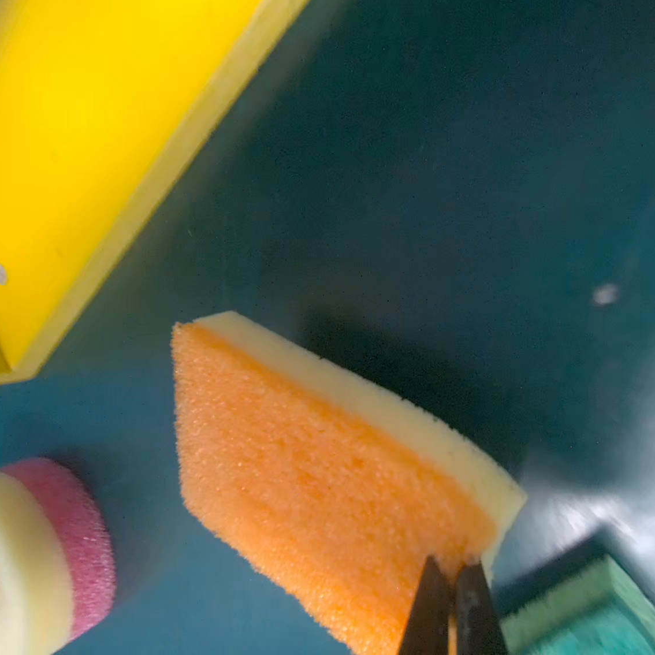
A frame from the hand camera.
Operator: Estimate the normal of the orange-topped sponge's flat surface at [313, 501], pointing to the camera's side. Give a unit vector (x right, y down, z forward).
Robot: x=-0.68, y=0.13, z=-0.72
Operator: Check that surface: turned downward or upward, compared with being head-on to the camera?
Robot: Downward
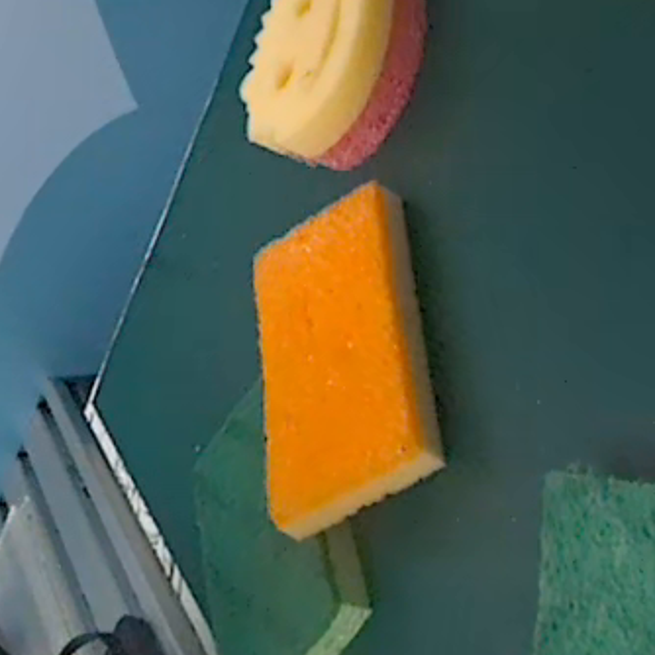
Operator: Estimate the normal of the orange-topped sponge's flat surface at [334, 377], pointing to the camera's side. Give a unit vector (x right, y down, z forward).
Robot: x=-0.69, y=-0.30, z=-0.66
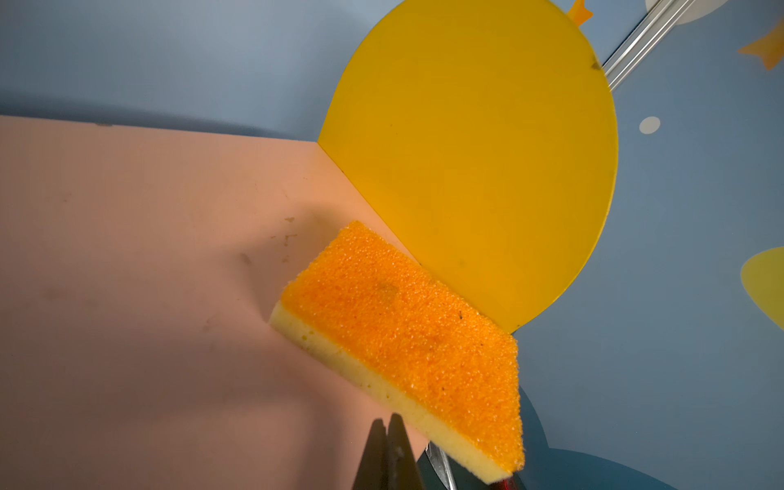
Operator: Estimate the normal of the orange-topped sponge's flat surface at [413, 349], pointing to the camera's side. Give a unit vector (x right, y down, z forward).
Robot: x=0.47, y=-0.66, z=-0.58
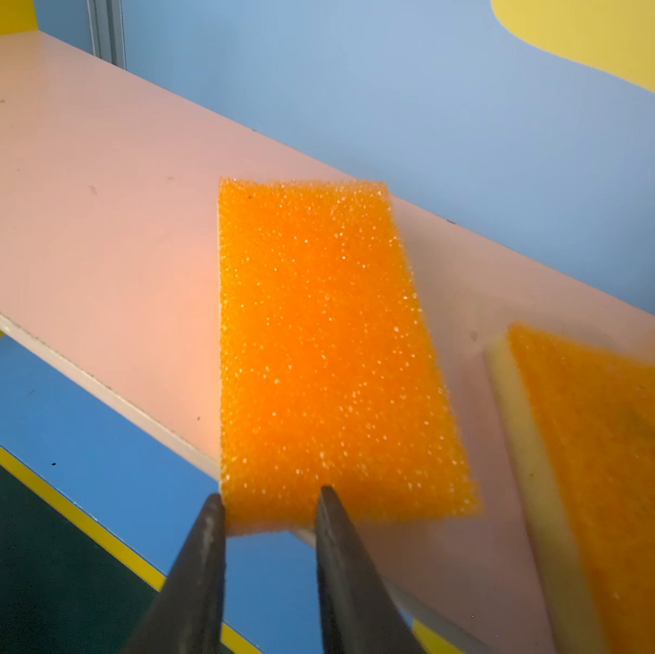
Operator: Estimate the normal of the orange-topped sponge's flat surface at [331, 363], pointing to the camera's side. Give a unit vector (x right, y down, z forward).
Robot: x=0.24, y=-0.52, z=-0.82
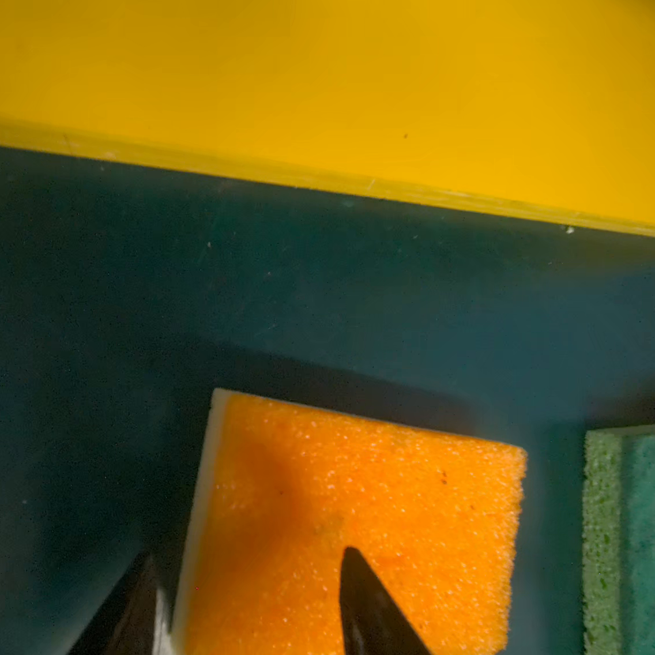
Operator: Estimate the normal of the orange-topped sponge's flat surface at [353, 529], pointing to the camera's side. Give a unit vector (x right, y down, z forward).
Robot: x=0.48, y=-0.02, z=-0.88
